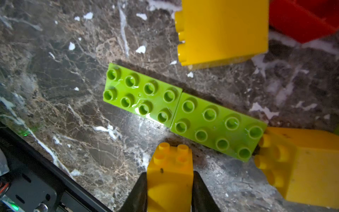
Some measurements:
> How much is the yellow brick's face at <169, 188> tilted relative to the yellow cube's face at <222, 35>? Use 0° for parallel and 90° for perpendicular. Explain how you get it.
Normal (right, down, forward): (-0.08, 0.06, -0.99)
Other normal: (-0.18, 0.19, -0.96)
Result: 9 degrees
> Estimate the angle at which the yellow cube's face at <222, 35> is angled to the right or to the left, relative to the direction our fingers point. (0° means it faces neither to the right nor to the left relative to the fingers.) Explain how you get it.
Normal (right, down, forward): (-0.18, 0.19, -0.96)
Fingers: (-0.02, -0.42, 0.91)
Result: Left by 12 degrees
